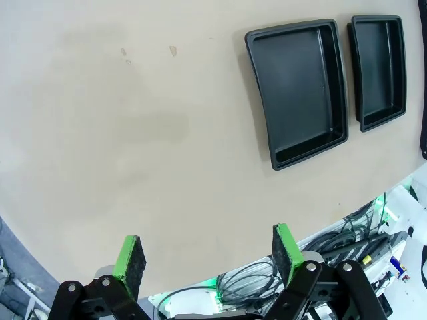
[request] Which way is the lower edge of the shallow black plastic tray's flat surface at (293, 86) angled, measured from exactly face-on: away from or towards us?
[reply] away
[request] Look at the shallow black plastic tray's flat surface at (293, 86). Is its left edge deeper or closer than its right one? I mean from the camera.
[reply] closer
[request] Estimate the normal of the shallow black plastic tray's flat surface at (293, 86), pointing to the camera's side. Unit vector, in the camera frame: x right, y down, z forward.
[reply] [0.23, 0.42, -0.88]
